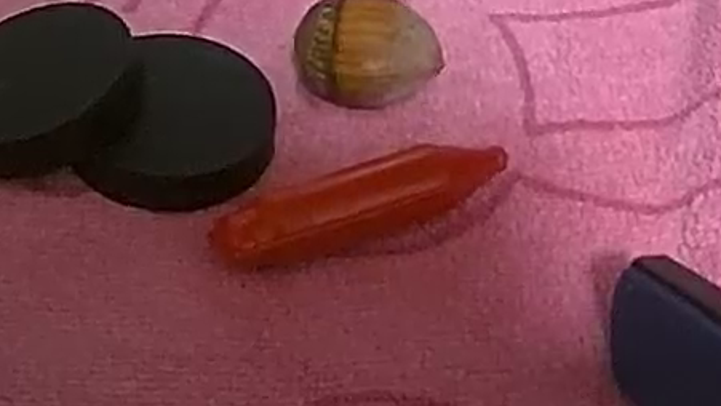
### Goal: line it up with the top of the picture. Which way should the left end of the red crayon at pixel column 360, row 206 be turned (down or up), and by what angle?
Turn it up by 19 degrees.

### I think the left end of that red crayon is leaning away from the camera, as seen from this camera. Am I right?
No.

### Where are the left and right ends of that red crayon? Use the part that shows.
column 213, row 254 and column 507, row 154

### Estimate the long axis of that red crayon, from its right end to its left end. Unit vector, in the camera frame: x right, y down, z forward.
(-0.89, 0.30, -0.34)

